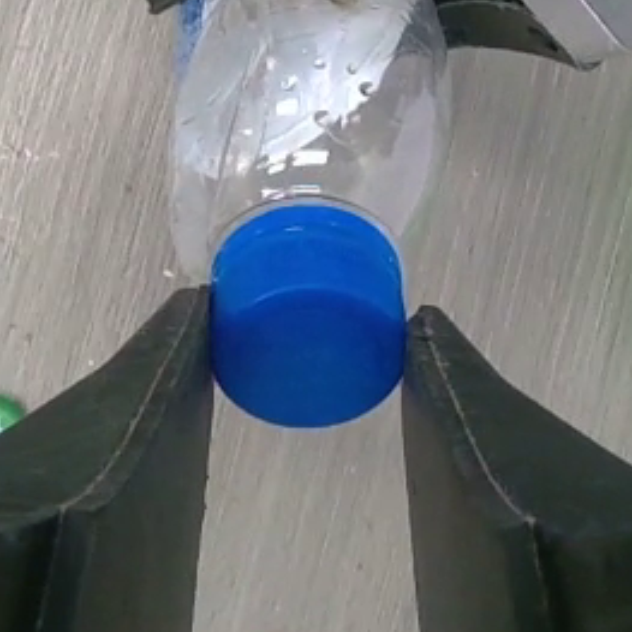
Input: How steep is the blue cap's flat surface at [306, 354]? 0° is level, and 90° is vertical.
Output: 27 degrees
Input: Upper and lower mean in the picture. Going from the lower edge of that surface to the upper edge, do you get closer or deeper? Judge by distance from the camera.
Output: Closer
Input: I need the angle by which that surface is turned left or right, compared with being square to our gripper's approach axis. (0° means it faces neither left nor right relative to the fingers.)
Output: 2 degrees right
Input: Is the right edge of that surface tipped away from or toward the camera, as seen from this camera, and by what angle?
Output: 1 degree away from the camera
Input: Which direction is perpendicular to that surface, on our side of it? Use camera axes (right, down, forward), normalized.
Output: (0.02, 0.55, -0.84)
